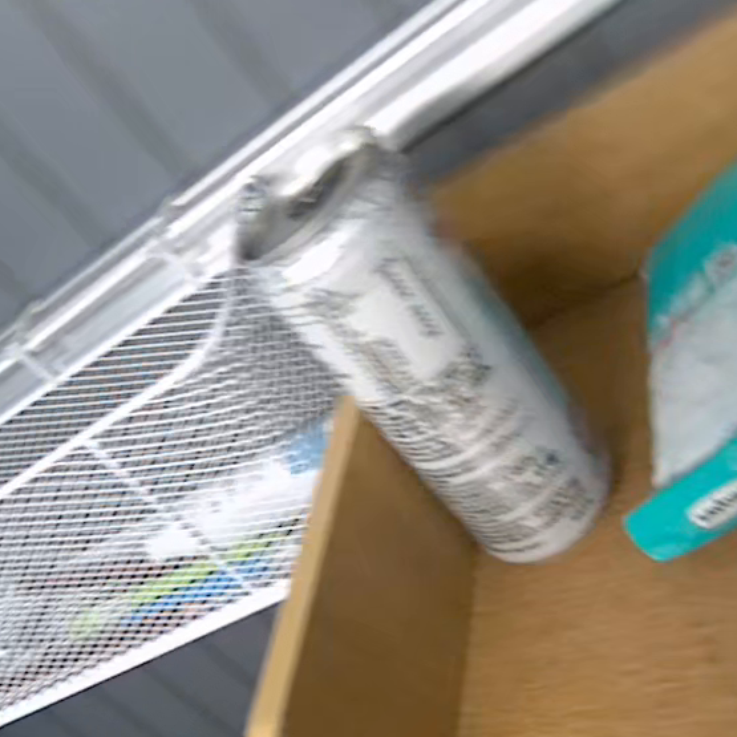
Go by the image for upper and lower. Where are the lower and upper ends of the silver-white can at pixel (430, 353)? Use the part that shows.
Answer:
(578, 540) and (283, 166)
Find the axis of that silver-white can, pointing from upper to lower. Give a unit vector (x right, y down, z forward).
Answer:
x=0.60, y=0.67, z=0.43
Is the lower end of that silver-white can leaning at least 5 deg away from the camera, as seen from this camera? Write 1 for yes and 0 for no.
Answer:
1
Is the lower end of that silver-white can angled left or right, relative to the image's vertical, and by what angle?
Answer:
right by 38 deg
